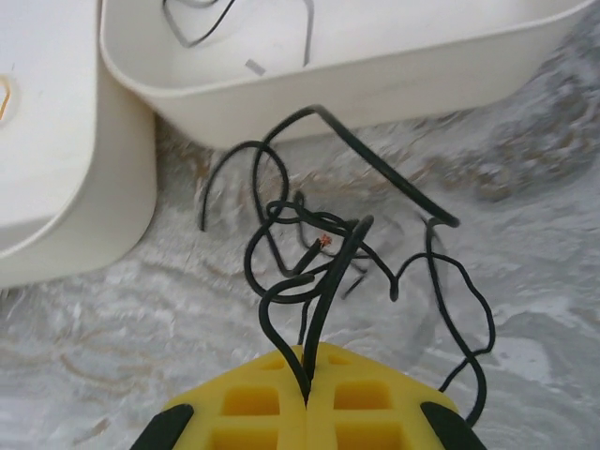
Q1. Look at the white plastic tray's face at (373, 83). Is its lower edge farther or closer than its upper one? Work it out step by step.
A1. Normal (right, down, forward): [0.12, 0.97, -0.22]
Result: Farther.

